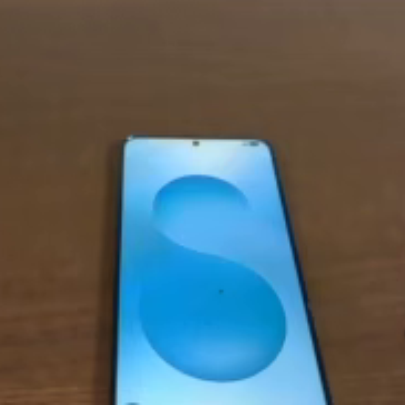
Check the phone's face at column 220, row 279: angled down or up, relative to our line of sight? Up
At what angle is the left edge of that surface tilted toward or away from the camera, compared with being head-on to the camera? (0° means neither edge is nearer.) Toward by 6 deg
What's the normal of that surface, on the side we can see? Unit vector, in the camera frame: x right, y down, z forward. x=0.07, y=-0.69, z=-0.72
